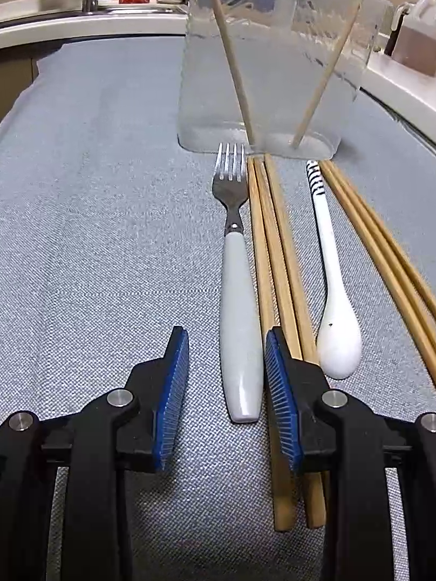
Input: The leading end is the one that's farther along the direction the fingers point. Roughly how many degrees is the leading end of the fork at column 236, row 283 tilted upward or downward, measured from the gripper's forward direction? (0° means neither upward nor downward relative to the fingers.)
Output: 29° up
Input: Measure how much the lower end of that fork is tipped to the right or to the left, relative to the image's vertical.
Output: 4° right
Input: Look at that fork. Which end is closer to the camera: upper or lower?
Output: lower
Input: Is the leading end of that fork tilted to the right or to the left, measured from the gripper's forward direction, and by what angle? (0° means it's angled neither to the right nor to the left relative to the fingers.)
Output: 2° left
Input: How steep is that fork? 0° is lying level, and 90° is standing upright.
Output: 2°
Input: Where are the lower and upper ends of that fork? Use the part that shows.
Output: column 244, row 422 and column 227, row 143
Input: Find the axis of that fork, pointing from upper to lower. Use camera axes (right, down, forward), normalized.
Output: [0.01, 0.77, -0.63]
